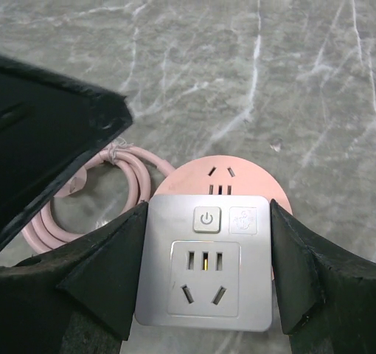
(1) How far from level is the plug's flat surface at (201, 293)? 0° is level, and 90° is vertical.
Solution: 7°
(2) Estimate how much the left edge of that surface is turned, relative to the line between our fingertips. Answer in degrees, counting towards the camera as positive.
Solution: 4
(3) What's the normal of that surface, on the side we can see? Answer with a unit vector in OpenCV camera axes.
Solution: x=-0.03, y=-0.35, z=-0.94
